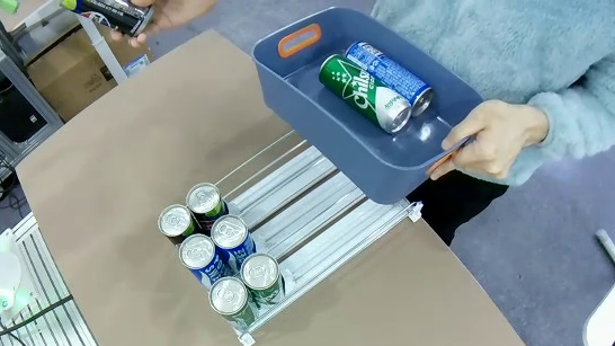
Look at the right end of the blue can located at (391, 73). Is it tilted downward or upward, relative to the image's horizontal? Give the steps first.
Ends: right (431, 102); left (349, 46)
Result: downward
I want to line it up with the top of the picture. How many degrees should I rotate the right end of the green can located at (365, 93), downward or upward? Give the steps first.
Ends: right (406, 123); left (321, 65)
Result: turn it upward by 34°
